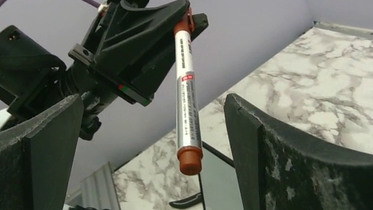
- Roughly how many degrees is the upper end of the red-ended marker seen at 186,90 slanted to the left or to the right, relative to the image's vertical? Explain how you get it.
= Ends: upper 181,8; lower 191,175
Result: To the left by 4 deg
